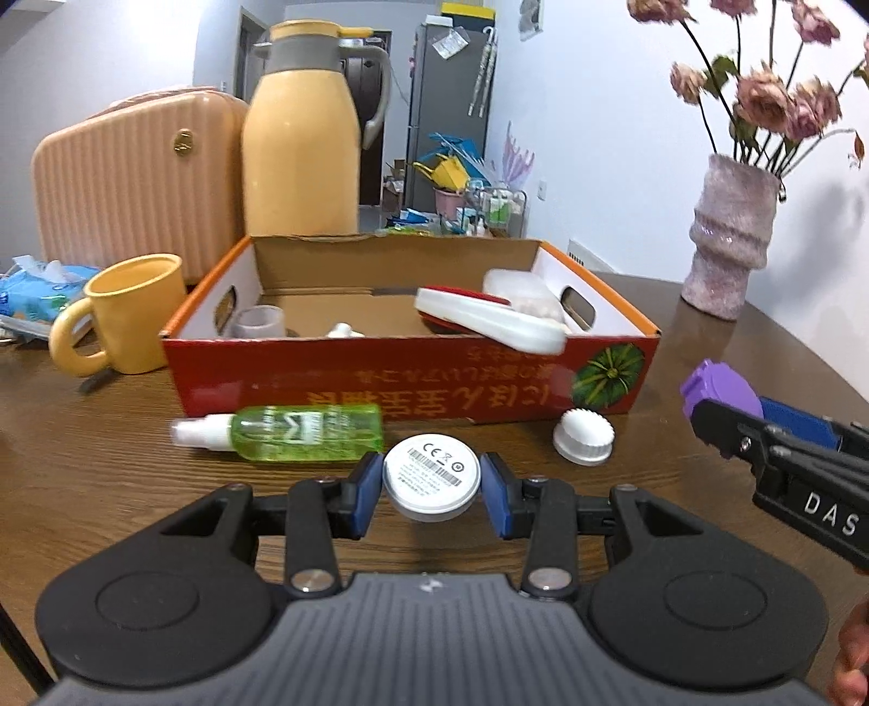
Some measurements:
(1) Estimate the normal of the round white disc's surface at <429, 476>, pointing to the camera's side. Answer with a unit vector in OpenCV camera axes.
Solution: (0.00, -0.80, -0.60)
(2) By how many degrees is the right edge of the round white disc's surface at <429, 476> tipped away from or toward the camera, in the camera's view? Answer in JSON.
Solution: {"direction": "toward", "degrees": 1}
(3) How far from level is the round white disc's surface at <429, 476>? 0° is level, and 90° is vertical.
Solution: 8°.
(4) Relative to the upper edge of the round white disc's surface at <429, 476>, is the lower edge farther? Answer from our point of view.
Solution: No.
